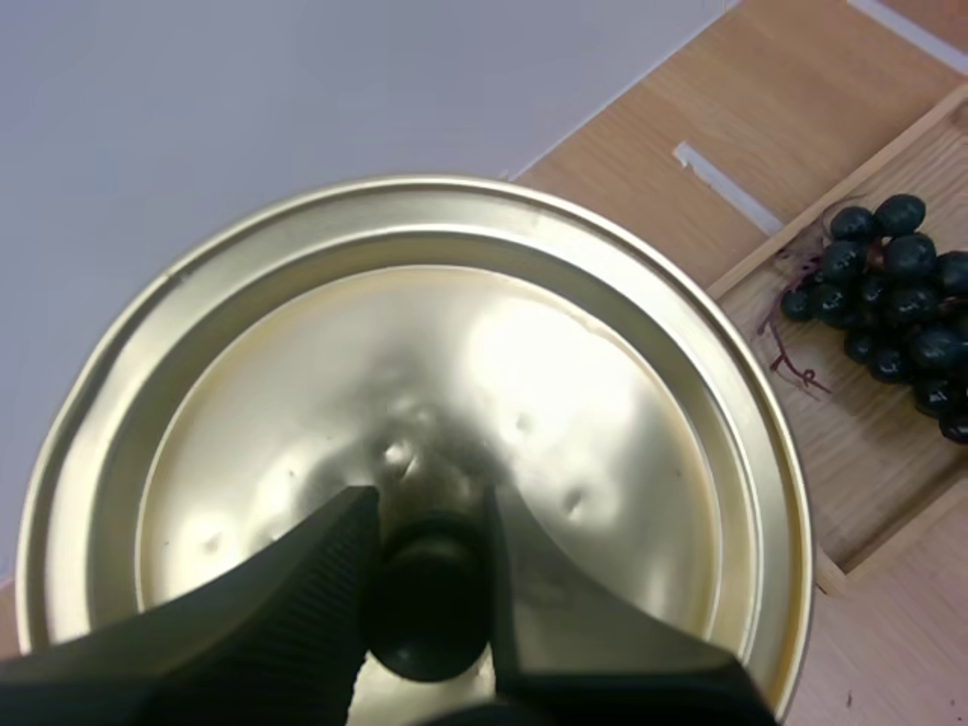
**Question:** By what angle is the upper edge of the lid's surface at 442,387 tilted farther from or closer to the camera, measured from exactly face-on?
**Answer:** 2 deg farther.

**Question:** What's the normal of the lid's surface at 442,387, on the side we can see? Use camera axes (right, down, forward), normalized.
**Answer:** (-0.04, -0.08, -1.00)

